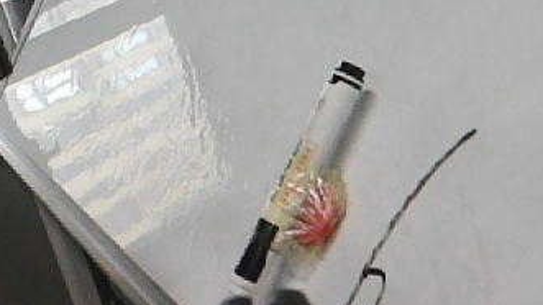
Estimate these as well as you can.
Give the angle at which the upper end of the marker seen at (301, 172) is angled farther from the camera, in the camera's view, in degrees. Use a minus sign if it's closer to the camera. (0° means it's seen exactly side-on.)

1

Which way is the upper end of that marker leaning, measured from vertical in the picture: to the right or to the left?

to the right

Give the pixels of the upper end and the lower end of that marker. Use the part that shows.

(361, 68) and (241, 276)

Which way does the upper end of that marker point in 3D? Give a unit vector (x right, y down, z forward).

[0.50, -0.87, 0.03]

